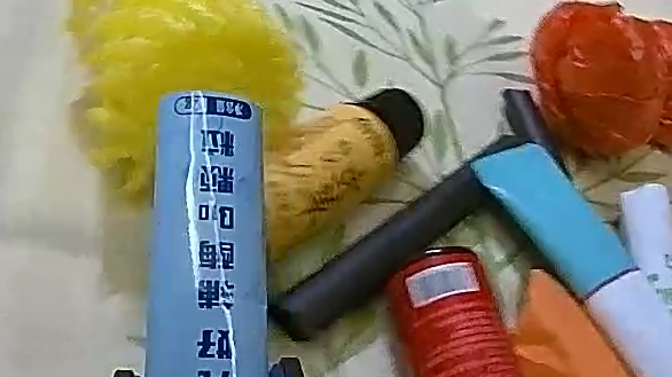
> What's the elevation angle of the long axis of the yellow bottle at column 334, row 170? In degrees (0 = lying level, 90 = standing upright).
0°
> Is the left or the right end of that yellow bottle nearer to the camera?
Left
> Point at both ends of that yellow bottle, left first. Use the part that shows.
column 257, row 242 and column 411, row 98
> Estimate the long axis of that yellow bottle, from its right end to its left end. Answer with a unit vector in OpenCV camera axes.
x=-0.54, y=0.52, z=-0.66
